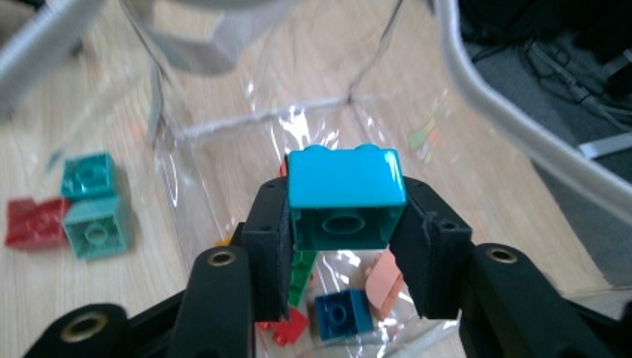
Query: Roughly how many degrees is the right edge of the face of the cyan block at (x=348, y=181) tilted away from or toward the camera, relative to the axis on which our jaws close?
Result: Away from the camera by 1 deg.
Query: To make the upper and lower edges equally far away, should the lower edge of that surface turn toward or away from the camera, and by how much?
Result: Turn it away from the camera by 30 deg.
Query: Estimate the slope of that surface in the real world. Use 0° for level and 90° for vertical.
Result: 13 deg.
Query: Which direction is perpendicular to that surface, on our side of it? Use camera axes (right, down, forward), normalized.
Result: [0.03, -0.50, -0.86]
